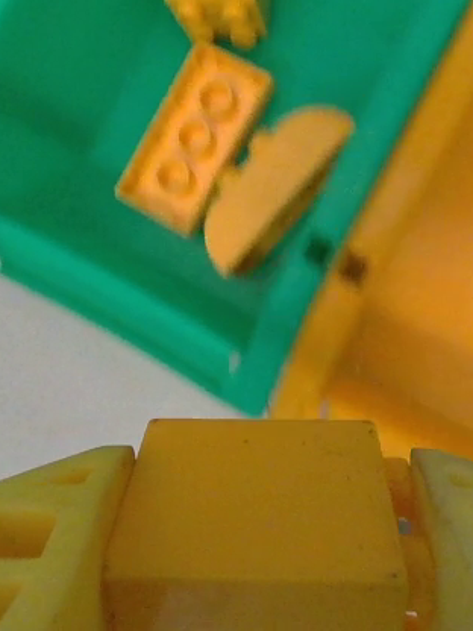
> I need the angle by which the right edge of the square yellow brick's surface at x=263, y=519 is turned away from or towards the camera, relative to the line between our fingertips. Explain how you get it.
Normal (right, down, forward): [-0.01, -0.87, -0.49]
Line between the fingertips: [1.00, 0.01, -0.05]
Result: 0°
